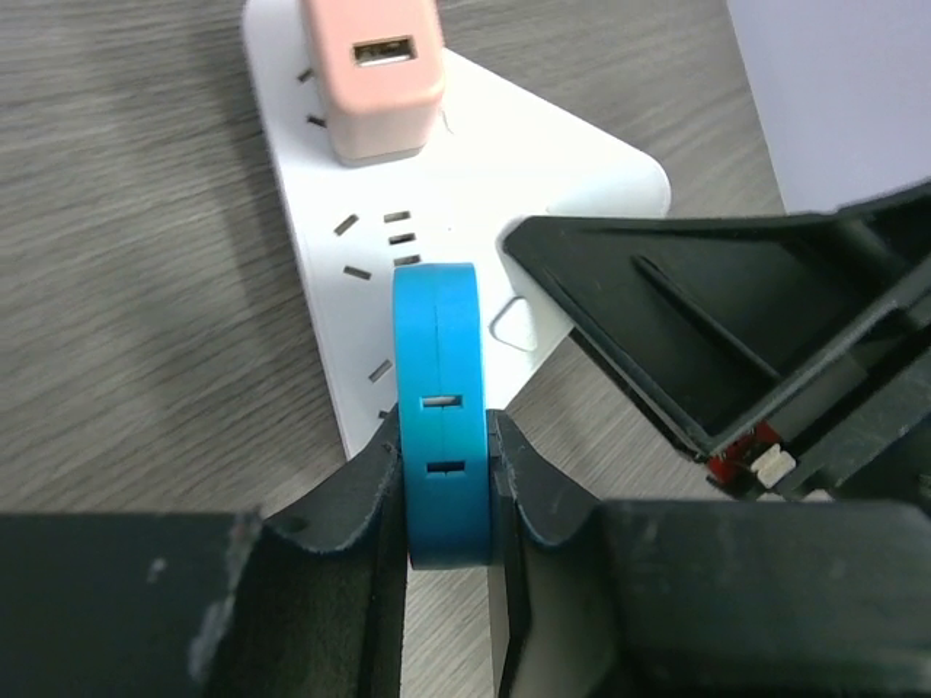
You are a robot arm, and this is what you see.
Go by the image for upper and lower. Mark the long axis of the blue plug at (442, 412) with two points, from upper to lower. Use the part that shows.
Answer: (432, 263) and (453, 568)
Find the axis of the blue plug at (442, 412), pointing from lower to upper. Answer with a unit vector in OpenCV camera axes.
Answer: (-0.07, -1.00, -0.02)
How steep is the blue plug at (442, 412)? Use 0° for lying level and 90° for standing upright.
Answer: 3°
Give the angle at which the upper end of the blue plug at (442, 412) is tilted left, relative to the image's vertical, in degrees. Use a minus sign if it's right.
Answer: 4
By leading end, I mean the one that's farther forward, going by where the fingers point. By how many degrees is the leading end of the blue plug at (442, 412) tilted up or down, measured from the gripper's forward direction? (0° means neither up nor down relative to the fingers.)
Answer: up by 41°
